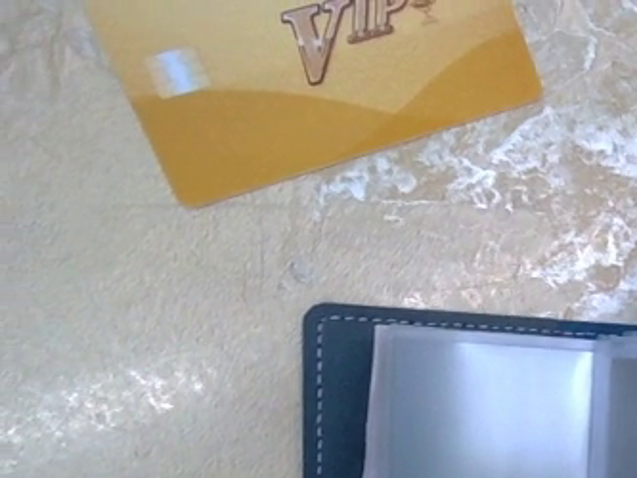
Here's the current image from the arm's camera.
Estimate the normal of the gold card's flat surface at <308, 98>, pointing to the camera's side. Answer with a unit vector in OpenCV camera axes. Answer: (-0.09, -0.16, -0.98)
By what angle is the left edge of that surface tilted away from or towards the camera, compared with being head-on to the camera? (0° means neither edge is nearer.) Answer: Away from the camera by 5°
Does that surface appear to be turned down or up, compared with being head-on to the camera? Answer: Up
